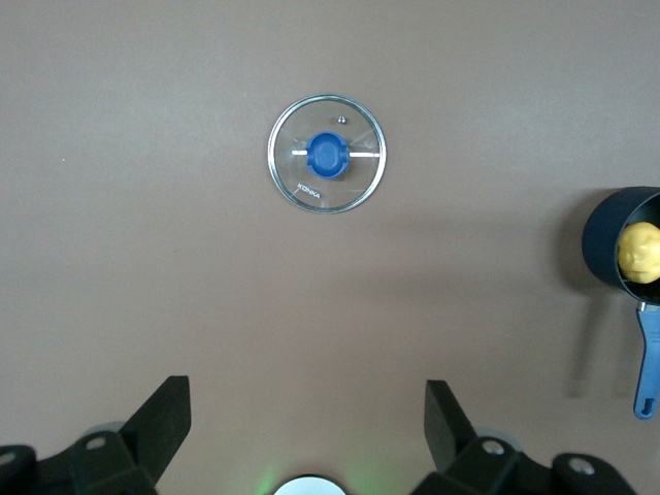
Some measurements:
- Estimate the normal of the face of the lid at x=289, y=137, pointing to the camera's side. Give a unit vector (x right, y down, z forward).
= (0.01, 0.20, -0.98)
